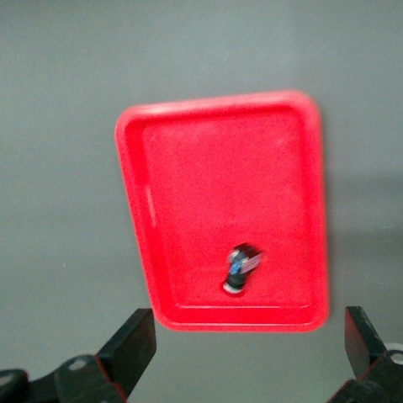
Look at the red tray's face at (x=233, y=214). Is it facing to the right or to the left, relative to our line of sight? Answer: to the left
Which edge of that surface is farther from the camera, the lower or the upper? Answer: the lower edge
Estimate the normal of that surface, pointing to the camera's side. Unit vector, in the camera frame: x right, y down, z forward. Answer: x=-0.33, y=0.26, z=-0.91
